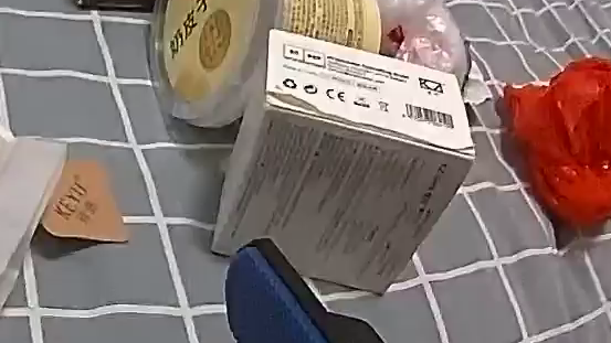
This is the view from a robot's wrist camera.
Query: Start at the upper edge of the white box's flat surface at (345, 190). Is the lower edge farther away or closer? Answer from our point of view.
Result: Farther away
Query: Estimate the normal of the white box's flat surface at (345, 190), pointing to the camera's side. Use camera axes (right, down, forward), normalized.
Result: x=-0.02, y=0.69, z=-0.72
